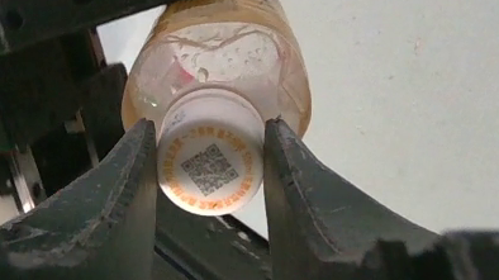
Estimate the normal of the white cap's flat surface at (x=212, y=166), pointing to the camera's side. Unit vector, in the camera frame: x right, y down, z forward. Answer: x=0.07, y=0.44, z=-0.90
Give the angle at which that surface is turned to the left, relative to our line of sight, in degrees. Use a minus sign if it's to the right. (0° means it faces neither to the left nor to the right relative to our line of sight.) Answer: -1
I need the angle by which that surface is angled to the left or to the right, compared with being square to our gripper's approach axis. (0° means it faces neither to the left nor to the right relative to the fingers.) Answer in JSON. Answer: {"direction": "right", "degrees": 1}
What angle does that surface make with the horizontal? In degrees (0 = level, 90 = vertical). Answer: 37 degrees
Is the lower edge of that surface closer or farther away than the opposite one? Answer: Farther away
